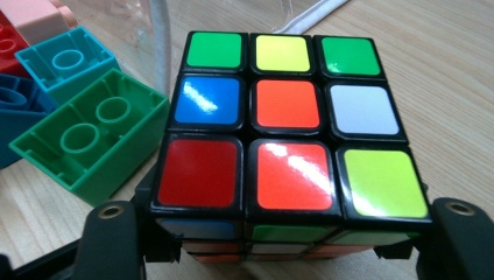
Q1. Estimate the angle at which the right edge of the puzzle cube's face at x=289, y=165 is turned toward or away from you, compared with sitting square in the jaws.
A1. 1° away from me

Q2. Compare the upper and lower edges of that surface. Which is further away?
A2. the upper edge

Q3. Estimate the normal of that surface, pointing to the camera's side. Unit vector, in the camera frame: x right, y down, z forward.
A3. [0.03, -0.52, -0.86]

